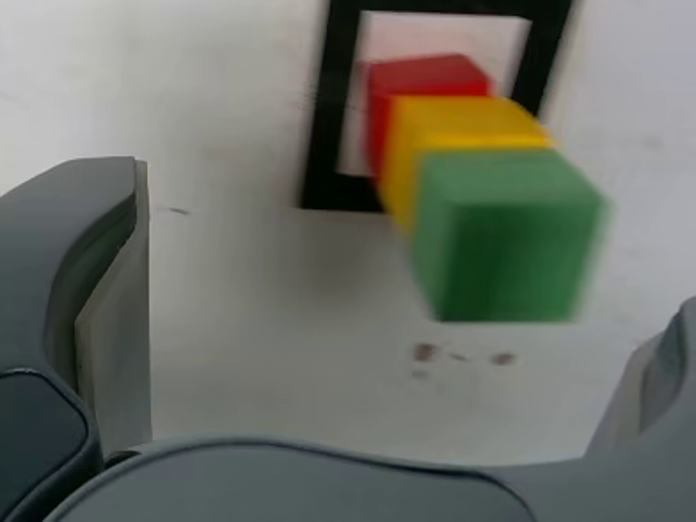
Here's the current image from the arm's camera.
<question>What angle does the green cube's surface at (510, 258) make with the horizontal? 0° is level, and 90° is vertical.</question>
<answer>2 deg.</answer>
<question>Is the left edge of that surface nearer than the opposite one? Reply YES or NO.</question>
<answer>YES</answer>
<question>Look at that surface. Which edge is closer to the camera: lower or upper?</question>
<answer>Upper.</answer>
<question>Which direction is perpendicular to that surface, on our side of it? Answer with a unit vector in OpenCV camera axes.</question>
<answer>(0.14, 0.48, -0.87)</answer>
